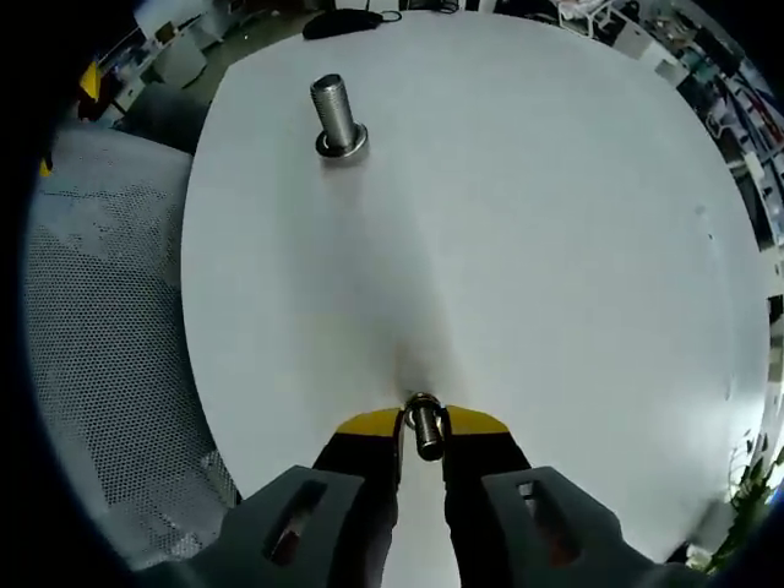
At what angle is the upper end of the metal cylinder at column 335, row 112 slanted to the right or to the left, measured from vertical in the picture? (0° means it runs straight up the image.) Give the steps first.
Ends: upper column 323, row 76; lower column 347, row 150
Result: to the left by 18°
